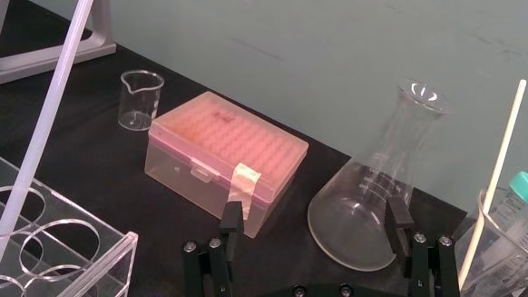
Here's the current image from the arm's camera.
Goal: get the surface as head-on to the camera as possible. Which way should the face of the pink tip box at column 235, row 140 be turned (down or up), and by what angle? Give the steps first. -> Normal (right, down, forward): x=0.28, y=-0.75, z=-0.59
Result: Turn it down by 52 deg.
